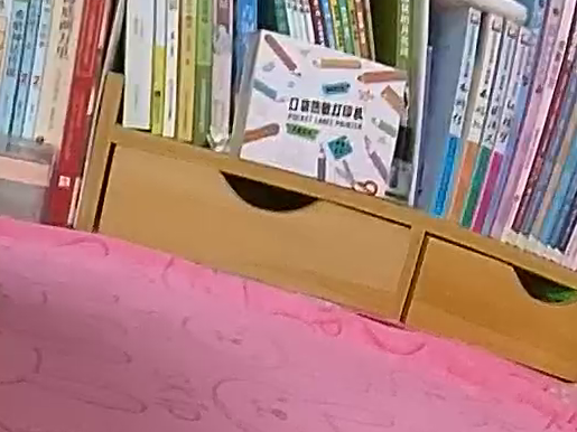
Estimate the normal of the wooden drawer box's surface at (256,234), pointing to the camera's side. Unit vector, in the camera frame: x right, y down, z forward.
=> x=0.22, y=0.03, z=-0.97
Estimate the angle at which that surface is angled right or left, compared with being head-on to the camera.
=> 11 degrees right
